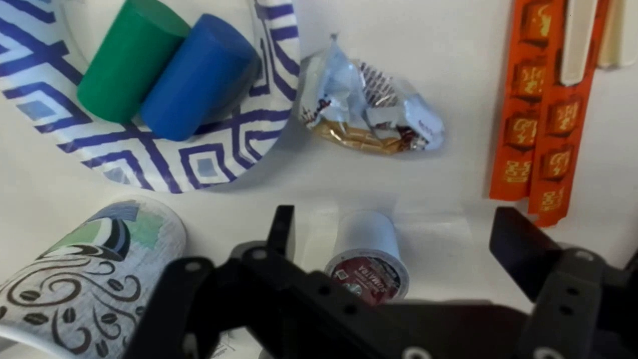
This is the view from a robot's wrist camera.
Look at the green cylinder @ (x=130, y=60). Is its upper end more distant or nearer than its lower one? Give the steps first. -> Ends: upper (x=165, y=4); lower (x=95, y=115)
Axis, lower to upper (right, down, forward): (0.67, -0.64, -0.37)
Result: Nearer.
